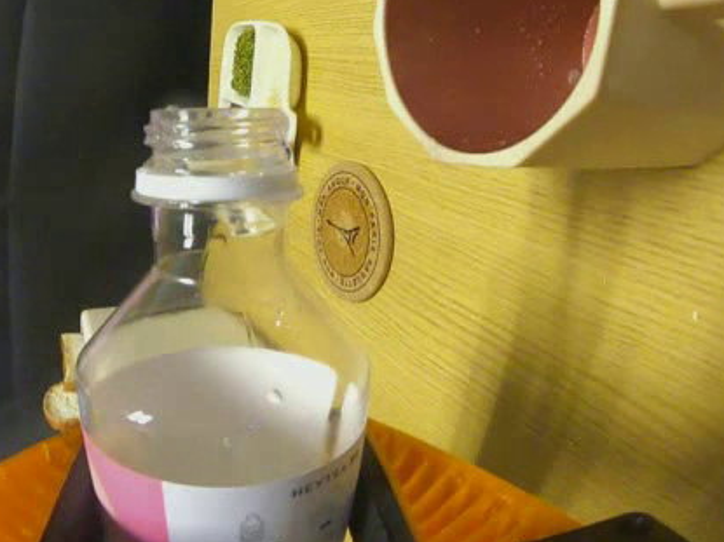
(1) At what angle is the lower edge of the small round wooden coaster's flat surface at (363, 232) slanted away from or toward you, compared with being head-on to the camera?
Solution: away by 7 degrees
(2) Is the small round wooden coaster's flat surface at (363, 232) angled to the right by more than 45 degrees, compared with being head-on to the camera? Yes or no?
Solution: no
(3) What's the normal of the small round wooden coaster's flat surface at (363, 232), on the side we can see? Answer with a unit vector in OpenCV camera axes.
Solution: x=-0.80, y=0.11, z=-0.58
